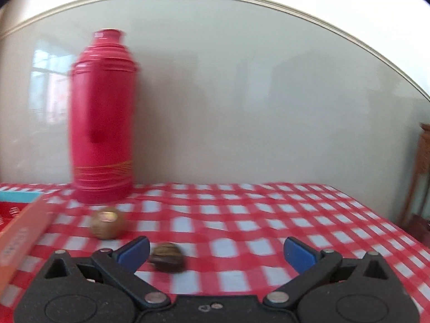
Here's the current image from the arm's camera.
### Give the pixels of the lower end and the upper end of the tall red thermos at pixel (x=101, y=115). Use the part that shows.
(x=106, y=203) and (x=110, y=29)

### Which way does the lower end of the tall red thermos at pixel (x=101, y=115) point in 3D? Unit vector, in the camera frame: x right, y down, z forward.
x=-0.08, y=0.97, z=0.23

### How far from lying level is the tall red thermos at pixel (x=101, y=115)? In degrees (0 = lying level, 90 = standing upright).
90°

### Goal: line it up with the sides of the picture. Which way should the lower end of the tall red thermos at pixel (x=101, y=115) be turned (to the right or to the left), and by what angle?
turn it right by 1°

